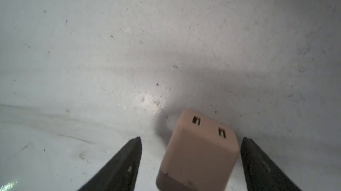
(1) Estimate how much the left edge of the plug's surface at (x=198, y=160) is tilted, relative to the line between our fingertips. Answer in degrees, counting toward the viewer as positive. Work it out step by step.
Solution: Normal (right, down, forward): [-0.28, 0.23, -0.93]
Line between the fingertips: [0.99, 0.02, -0.15]
Result: -7
